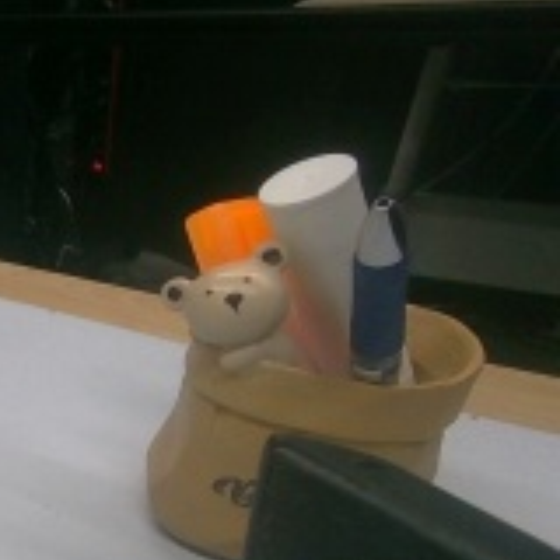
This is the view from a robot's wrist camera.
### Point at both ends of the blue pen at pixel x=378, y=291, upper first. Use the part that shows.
x=381, y=197 and x=376, y=383

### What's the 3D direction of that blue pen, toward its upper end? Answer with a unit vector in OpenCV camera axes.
[-0.09, -0.70, -0.70]

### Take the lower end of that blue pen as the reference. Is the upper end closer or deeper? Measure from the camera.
closer

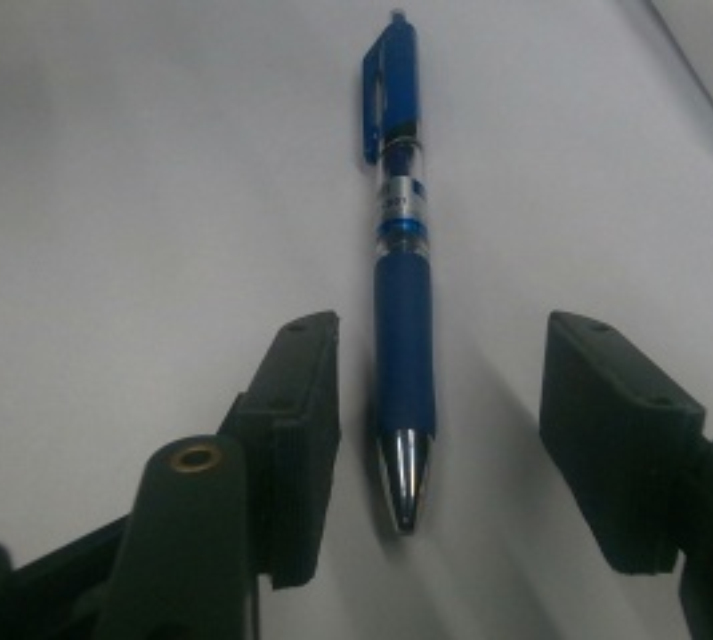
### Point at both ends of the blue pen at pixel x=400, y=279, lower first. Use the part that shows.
x=412, y=531 and x=388, y=12

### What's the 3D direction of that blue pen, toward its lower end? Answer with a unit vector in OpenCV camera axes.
[0.00, 0.84, -0.55]

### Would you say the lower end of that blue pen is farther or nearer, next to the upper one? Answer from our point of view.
nearer

